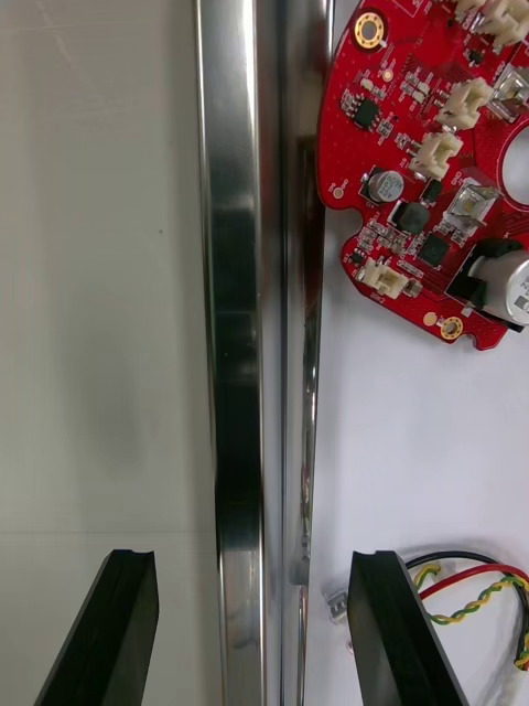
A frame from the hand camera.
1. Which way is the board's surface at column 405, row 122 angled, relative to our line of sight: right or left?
Right.
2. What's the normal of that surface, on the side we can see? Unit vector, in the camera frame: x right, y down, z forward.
x=0.17, y=0.33, z=-0.93
